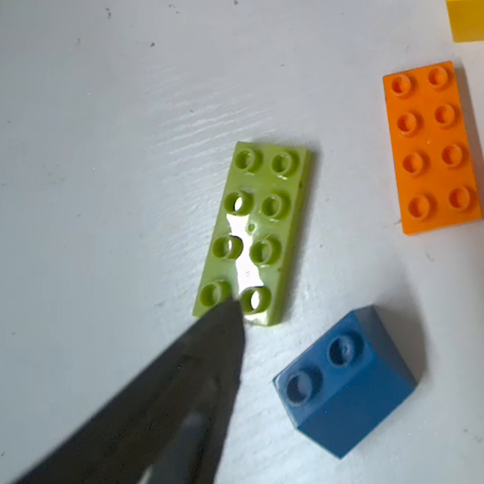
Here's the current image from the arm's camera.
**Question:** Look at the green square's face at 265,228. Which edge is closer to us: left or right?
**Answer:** the right edge

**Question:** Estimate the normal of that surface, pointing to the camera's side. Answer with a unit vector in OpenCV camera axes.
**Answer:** x=-0.42, y=-0.04, z=-0.91

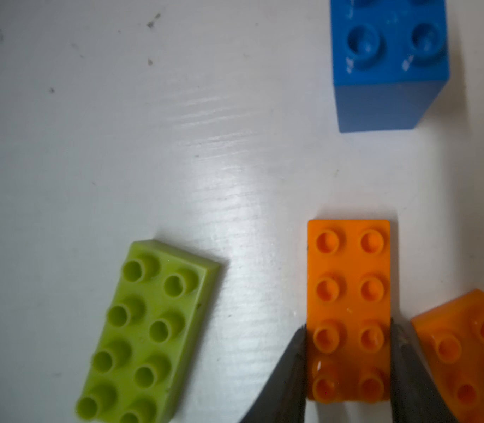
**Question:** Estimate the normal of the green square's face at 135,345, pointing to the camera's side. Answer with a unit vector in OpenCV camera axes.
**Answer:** x=-0.39, y=0.00, z=-0.92

